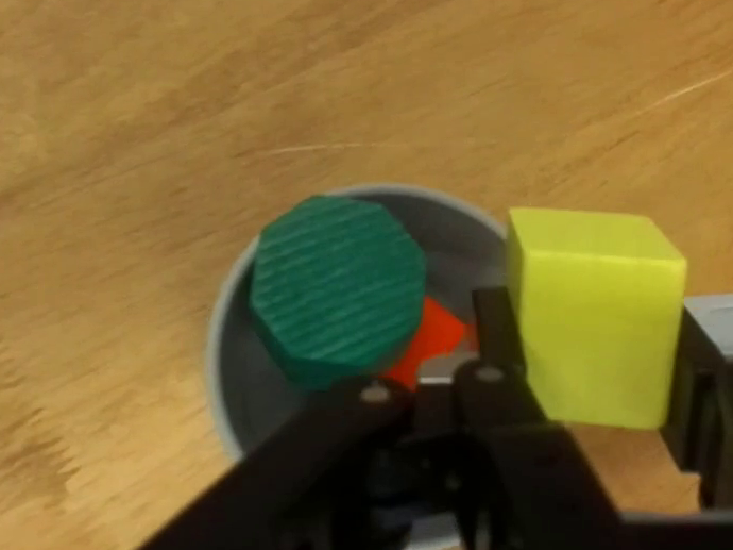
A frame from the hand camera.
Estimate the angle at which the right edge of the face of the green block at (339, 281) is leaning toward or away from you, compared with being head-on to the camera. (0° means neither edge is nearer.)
away by 5°
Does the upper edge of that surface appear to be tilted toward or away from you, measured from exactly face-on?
away
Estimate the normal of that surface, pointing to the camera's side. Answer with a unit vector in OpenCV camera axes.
(0.12, -0.28, -0.95)
